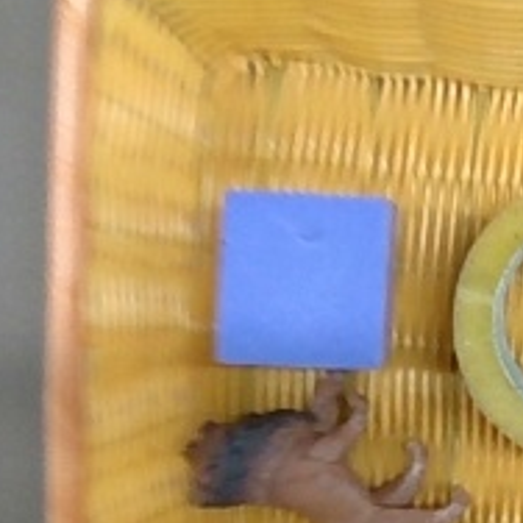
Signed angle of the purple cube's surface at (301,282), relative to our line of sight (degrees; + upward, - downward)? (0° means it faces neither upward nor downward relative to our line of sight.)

2

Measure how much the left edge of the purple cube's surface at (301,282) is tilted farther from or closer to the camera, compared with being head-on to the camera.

Farther from the camera by 7°

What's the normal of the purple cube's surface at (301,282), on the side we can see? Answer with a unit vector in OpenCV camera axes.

(-0.15, -0.06, -0.99)

